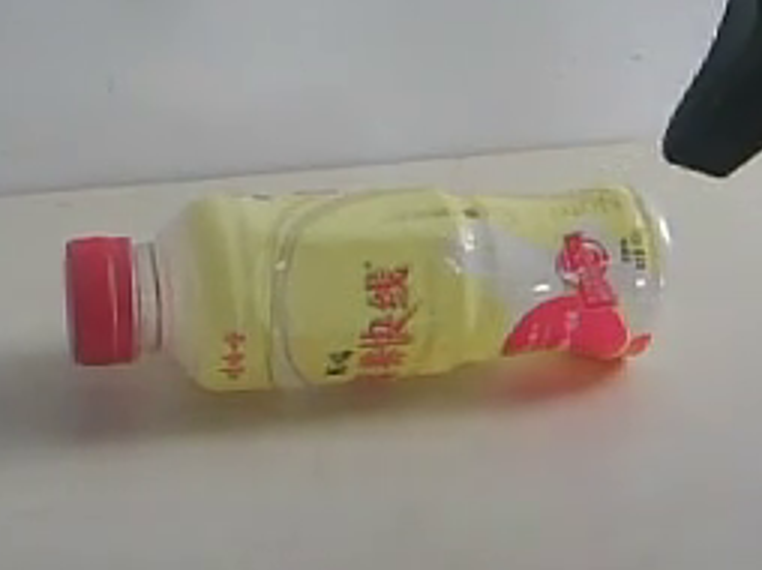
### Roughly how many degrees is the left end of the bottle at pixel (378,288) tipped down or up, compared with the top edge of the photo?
2° down

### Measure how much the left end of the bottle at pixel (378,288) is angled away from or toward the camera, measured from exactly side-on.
11° toward the camera

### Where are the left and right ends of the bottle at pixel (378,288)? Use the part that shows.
(67,300) and (669,277)

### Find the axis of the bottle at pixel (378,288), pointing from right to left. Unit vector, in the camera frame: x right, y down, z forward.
x=-0.98, y=0.04, z=-0.19

